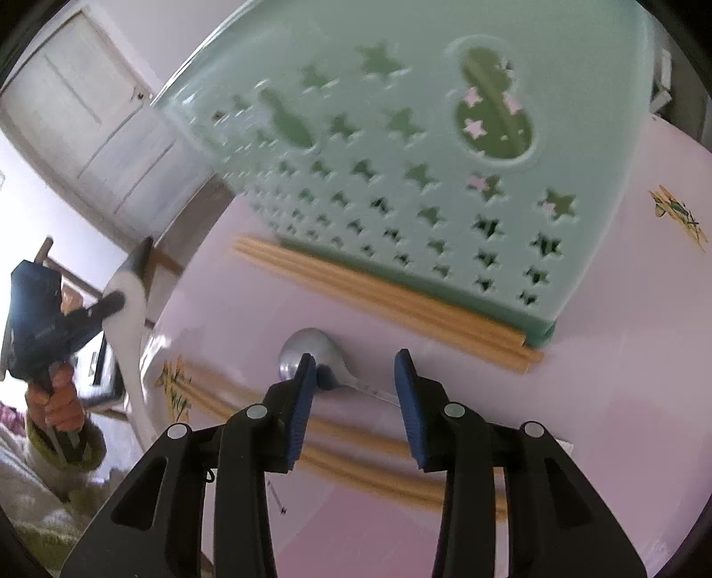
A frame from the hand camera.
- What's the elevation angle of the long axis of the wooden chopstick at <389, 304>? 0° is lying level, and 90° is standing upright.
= 1°.
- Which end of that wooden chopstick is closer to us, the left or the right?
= The right end.
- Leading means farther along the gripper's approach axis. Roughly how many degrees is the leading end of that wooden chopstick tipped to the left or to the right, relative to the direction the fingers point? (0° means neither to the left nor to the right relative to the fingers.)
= To the left by 53°.
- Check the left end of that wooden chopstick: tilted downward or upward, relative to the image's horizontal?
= Upward.
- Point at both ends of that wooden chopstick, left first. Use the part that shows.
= <237, 241> and <539, 366>
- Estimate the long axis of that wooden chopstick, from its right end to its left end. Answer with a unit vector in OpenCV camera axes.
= (-0.79, -0.32, 0.52)
